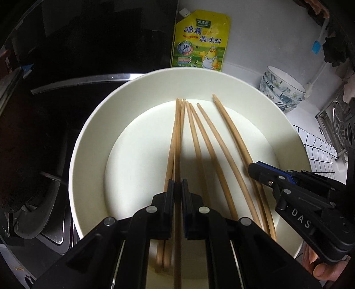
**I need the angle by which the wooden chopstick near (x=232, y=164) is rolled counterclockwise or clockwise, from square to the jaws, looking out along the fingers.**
Counterclockwise by 26 deg.

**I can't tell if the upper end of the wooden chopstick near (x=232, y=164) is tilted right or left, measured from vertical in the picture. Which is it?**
Left.

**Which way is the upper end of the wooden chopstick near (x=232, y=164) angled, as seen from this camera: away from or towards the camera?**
Away.

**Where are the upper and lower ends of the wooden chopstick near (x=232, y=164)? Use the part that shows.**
(x=197, y=103) and (x=259, y=227)

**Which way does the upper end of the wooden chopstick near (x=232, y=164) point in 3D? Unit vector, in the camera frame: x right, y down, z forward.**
x=-0.35, y=-0.84, z=0.42

